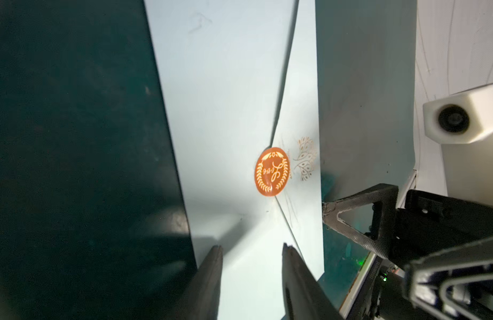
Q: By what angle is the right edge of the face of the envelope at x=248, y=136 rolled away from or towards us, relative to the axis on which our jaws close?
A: 39 degrees away
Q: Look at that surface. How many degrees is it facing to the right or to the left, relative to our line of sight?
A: 37 degrees right
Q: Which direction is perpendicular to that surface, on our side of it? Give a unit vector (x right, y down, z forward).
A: [0.60, 0.12, -0.79]
